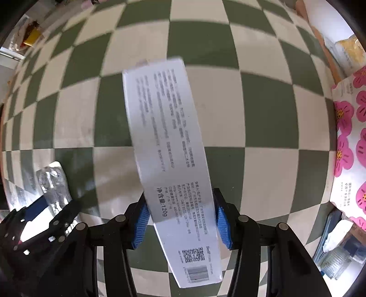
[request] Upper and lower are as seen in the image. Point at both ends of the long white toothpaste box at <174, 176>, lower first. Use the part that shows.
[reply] <200, 287> and <153, 61>
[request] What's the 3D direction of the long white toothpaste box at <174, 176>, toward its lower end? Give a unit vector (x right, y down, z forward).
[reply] (0.19, 0.98, 0.01)
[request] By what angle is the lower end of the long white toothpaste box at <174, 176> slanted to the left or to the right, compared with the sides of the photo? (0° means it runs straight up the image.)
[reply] To the right by 12°.
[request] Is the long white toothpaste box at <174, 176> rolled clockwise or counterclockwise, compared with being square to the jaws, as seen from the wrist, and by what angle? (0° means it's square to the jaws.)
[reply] Counterclockwise by 11°.
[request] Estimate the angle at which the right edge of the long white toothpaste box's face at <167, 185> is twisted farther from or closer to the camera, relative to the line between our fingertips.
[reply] Farther from the camera by 3°.
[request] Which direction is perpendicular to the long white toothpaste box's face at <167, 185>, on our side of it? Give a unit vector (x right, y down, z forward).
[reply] (0.06, 0.00, -1.00)
